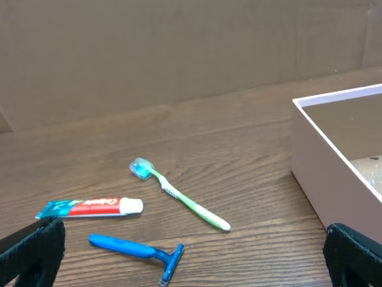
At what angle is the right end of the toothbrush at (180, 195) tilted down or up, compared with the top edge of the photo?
37° down

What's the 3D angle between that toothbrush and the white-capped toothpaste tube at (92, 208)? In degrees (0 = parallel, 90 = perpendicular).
41°

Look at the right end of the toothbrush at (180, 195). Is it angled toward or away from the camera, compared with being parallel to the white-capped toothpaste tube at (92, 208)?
toward

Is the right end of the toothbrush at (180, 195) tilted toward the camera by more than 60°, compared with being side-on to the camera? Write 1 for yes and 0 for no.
0

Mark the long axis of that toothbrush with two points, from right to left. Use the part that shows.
(228, 231) and (133, 160)

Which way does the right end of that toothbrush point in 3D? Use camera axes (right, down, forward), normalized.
[0.63, 0.32, -0.71]

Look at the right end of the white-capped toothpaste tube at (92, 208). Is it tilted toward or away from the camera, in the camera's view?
toward

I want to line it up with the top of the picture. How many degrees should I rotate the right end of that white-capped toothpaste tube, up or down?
turn it 2° down

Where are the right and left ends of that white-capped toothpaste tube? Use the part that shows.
(142, 206) and (36, 210)

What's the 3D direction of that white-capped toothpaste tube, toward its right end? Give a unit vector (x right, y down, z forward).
[0.96, -0.10, -0.27]

